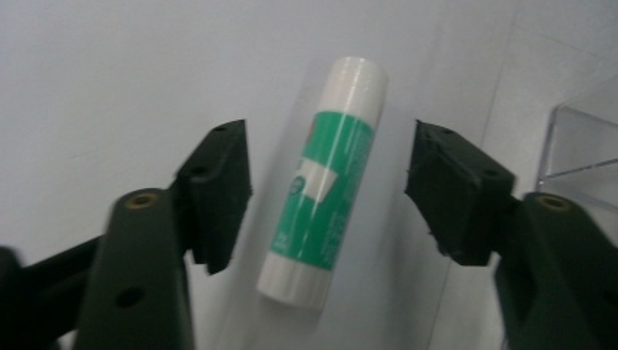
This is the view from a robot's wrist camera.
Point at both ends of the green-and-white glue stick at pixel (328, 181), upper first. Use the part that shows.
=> (367, 60) and (288, 303)
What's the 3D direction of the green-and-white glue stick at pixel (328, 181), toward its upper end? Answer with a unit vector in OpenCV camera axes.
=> x=0.31, y=-0.93, z=0.19
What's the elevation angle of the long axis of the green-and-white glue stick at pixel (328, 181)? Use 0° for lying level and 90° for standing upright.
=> 1°.
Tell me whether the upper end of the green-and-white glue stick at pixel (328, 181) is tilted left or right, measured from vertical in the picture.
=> Right.
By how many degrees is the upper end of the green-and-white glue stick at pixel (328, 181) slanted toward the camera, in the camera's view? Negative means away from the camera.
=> -13
